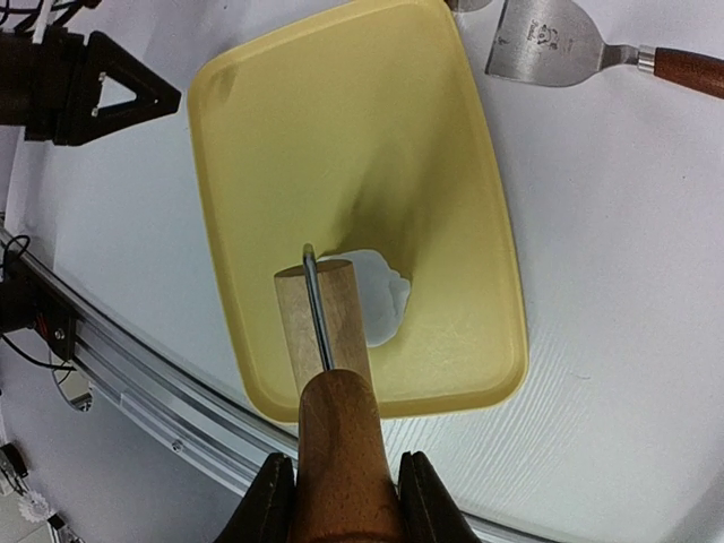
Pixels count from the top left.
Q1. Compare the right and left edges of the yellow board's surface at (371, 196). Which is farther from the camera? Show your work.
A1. Normal (right, down, forward): (-0.25, 0.12, -0.96)
Result: left

